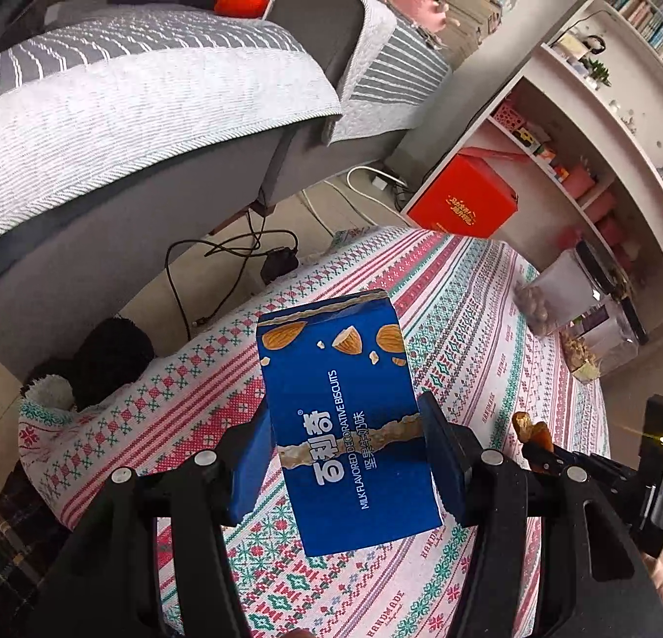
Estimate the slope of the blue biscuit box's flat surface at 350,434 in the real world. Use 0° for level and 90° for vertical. 33 degrees
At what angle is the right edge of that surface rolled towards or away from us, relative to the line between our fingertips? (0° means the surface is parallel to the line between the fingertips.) away from us by 1 degree
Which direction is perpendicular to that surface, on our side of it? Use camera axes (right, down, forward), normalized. (-0.02, -0.23, -0.97)
